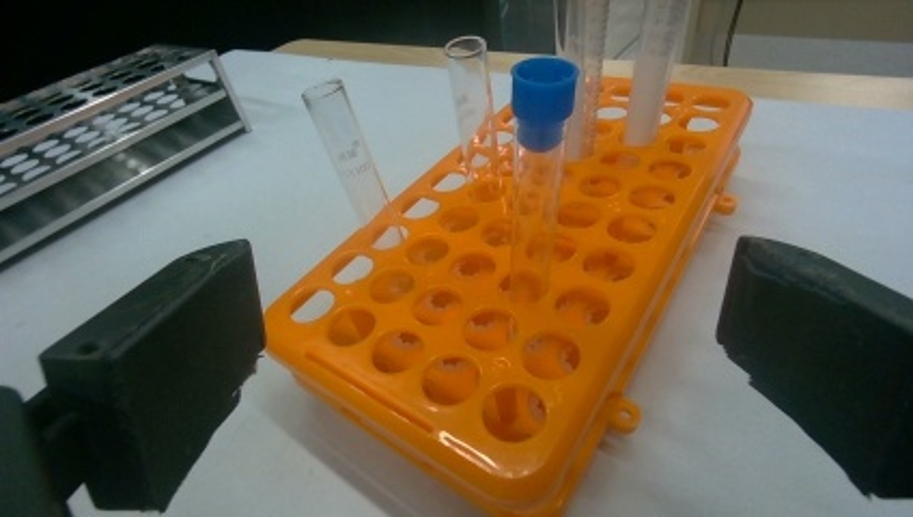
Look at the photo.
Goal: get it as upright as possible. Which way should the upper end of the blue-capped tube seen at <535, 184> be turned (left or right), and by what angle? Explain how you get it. Ends: upper <544, 56>; lower <527, 301>
Axis, lower to upper (right, down, forward): x=-0.06, y=-0.70, z=-0.71
Up: x=-0.16, y=-0.73, z=-0.67
Result: Turn it 6 degrees left
